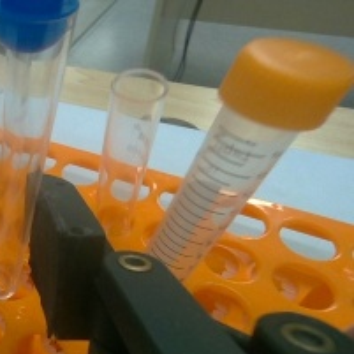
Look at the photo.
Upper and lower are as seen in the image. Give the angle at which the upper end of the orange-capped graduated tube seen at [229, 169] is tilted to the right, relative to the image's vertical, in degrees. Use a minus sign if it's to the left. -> 34
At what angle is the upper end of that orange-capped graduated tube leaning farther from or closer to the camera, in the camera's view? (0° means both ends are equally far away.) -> 39° closer
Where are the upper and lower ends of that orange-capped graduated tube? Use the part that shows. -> [315, 44] and [161, 269]
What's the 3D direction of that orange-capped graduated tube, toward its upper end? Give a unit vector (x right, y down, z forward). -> (0.33, -0.70, -0.63)
